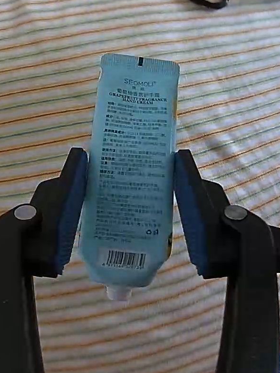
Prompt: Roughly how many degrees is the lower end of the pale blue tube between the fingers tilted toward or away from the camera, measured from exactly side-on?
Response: 8° toward the camera

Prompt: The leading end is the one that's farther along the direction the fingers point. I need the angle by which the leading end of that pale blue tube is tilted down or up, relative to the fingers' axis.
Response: 49° up

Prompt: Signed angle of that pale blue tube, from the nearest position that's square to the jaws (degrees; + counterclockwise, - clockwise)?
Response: -5

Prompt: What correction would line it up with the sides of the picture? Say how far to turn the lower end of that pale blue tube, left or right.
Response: turn it 4° right

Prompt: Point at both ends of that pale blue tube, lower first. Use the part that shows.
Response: (120, 300) and (136, 55)

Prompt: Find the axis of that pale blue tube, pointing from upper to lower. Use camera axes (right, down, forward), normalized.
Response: (-0.05, 0.99, -0.09)

